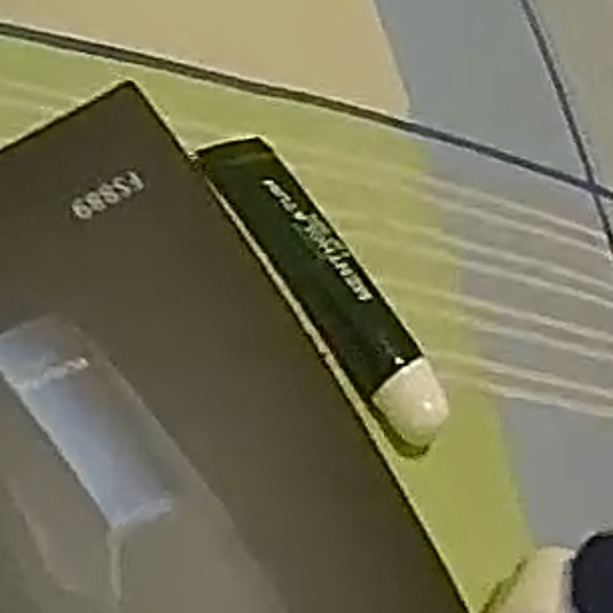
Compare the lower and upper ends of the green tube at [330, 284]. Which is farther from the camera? Upper.
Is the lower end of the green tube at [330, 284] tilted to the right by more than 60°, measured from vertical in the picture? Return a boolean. False
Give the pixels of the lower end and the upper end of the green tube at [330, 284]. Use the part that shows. [436, 438] and [216, 136]
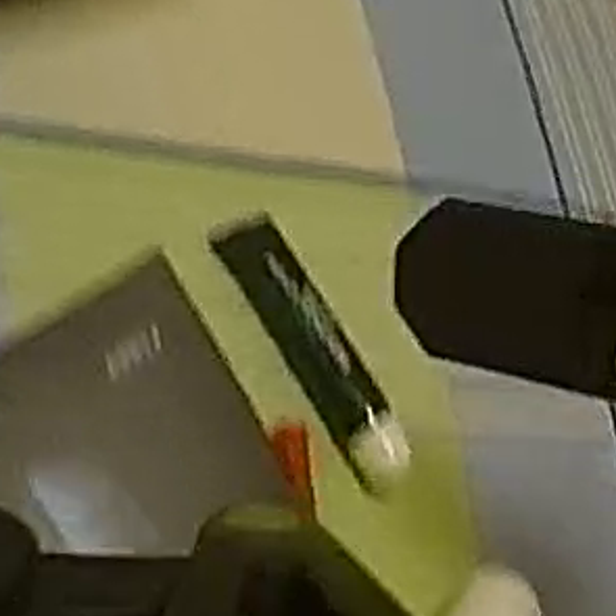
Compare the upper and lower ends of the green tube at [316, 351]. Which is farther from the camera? Upper.
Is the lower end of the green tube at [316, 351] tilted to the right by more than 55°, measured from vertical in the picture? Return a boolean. False
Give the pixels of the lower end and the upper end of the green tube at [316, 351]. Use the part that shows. [395, 487] and [232, 217]
